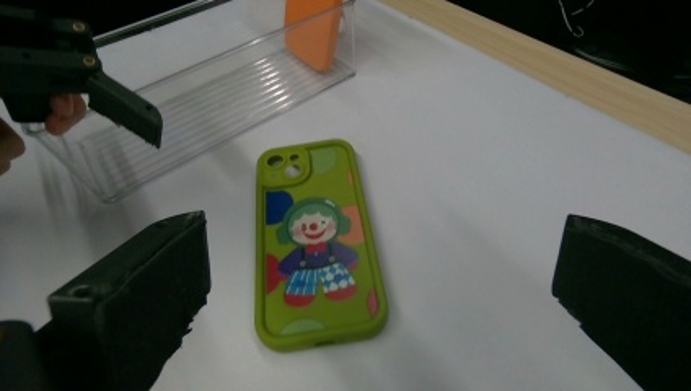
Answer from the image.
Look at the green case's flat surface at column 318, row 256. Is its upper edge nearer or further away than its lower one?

further away

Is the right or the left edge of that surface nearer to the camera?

the right edge

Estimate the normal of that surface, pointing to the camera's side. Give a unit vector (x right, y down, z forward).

x=-0.07, y=-0.61, z=-0.79

